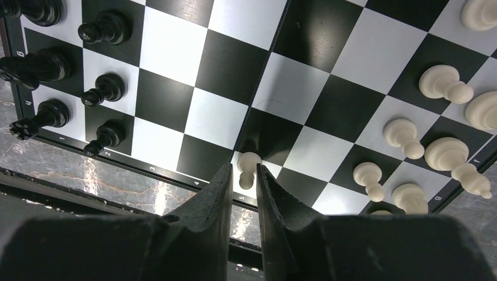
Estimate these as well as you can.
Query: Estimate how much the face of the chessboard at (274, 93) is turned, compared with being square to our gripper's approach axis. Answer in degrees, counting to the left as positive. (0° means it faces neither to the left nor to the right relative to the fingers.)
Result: 7
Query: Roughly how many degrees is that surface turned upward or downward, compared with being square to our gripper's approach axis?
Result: 20° upward
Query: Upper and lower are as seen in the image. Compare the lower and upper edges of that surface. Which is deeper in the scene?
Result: The lower edge
